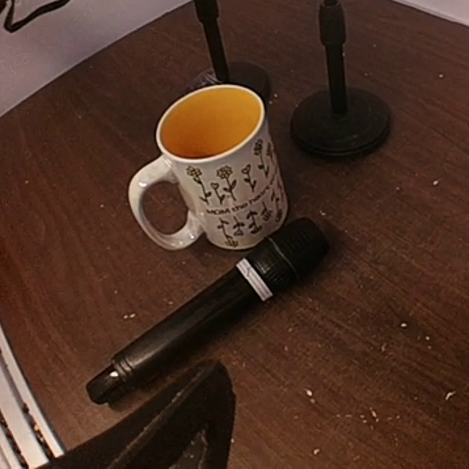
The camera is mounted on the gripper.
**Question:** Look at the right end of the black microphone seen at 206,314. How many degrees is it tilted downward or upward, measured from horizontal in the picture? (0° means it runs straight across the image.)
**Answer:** 36° upward

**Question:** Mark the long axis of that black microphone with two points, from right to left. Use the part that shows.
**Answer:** 321,231 and 89,397

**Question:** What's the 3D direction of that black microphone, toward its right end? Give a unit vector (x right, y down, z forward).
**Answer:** [0.82, -0.57, 0.03]

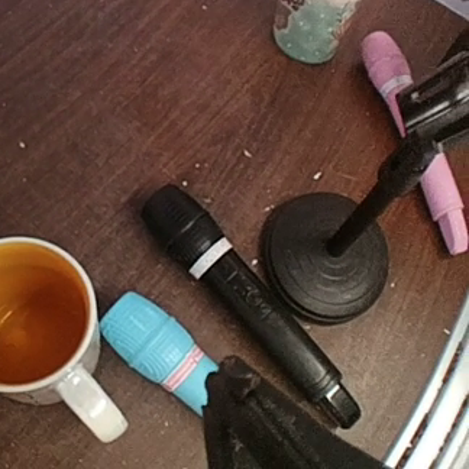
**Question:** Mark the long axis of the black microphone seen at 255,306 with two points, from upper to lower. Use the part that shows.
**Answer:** 153,195 and 355,422

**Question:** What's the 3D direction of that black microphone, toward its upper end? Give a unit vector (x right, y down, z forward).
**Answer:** [-0.69, -0.72, 0.06]

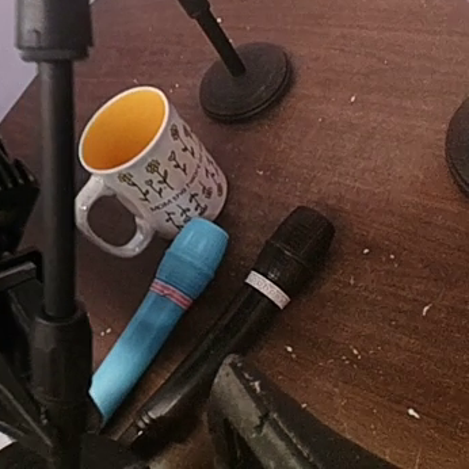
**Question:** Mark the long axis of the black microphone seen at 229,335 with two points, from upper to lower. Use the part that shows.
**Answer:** 317,211 and 128,448

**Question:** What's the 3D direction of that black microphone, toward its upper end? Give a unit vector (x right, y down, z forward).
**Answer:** [0.58, -0.81, 0.09]

